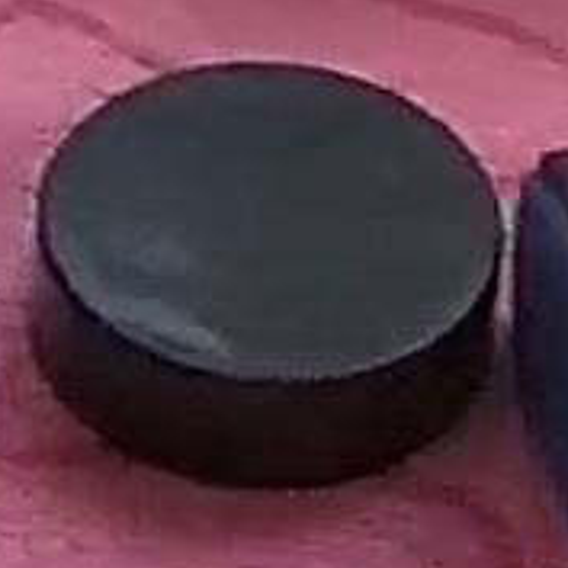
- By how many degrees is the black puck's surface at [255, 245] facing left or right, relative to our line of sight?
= 5° right
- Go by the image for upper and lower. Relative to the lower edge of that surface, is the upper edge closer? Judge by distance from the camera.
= no
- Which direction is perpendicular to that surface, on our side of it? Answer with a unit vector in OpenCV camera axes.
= (0.07, -0.69, -0.72)
